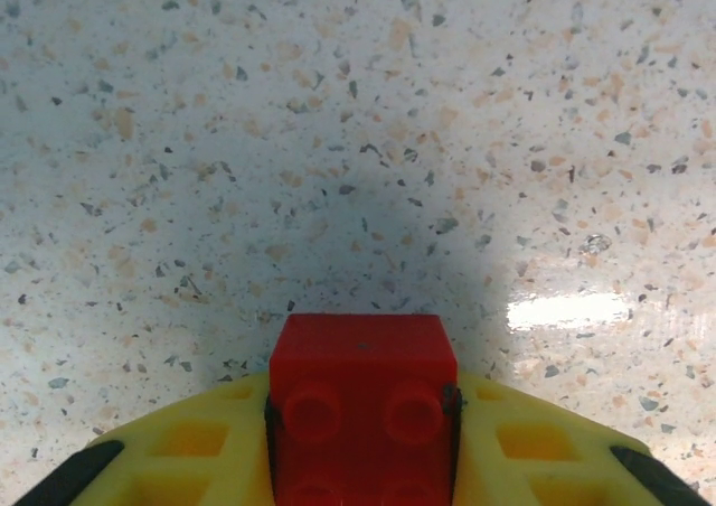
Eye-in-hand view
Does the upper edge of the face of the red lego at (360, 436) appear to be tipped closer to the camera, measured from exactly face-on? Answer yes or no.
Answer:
Yes.
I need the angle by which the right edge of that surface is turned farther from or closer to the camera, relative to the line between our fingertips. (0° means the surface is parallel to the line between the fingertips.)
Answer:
Farther from the camera by 1 deg.
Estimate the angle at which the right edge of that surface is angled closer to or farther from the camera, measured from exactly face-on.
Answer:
0 deg.
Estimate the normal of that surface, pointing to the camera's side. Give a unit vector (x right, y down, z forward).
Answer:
x=0.00, y=0.17, z=-0.99
